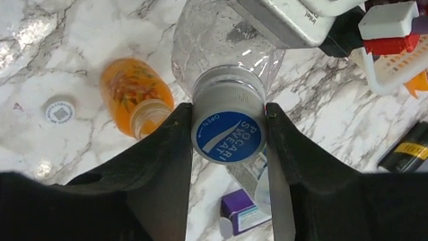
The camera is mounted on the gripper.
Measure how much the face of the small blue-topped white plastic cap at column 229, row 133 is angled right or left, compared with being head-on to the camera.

0°

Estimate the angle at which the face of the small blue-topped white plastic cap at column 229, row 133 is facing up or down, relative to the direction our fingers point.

26° up

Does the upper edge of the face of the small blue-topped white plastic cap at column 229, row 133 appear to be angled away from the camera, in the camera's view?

No

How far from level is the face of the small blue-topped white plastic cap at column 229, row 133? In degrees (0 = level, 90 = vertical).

28°

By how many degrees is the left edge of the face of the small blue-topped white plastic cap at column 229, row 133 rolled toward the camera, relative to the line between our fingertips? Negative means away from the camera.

2

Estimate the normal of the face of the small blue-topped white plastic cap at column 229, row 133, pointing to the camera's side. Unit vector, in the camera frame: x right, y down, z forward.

x=-0.04, y=0.55, z=-0.84

